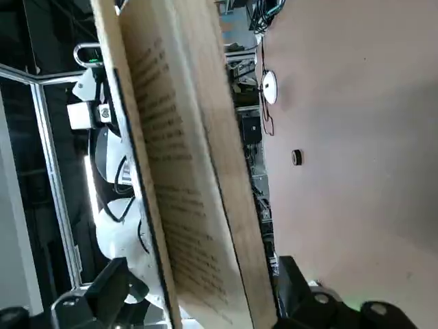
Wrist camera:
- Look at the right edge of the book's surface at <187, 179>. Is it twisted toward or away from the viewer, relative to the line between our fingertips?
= toward the viewer
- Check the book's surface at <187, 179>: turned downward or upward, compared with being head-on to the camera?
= downward
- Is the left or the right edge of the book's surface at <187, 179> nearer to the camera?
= the right edge
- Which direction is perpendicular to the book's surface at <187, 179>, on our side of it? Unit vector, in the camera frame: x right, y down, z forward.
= (-0.75, 0.25, -0.62)
